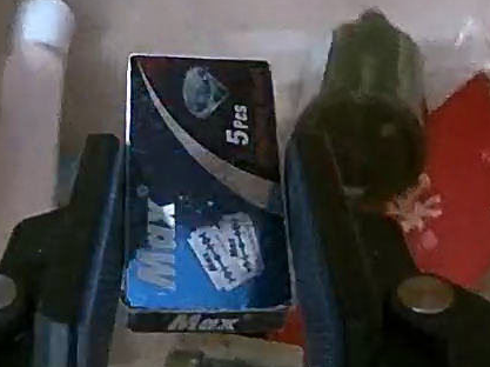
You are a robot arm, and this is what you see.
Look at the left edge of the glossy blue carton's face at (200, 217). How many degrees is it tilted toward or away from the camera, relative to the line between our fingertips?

Toward the camera by 8 degrees

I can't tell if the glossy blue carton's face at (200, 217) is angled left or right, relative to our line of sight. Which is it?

Right

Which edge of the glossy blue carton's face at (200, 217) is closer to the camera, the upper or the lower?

The lower edge

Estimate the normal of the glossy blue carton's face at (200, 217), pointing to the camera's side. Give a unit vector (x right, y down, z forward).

[0.20, -0.41, -0.89]

